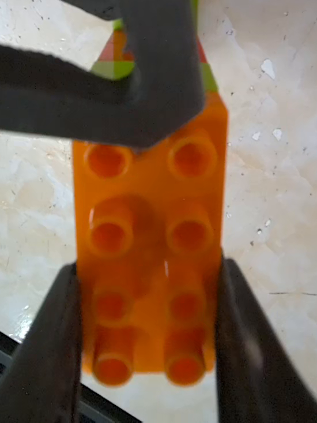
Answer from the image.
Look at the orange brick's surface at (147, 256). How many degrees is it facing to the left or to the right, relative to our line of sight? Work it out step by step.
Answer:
Normal (right, down, forward): x=0.03, y=0.53, z=-0.85
Result: 0 deg.
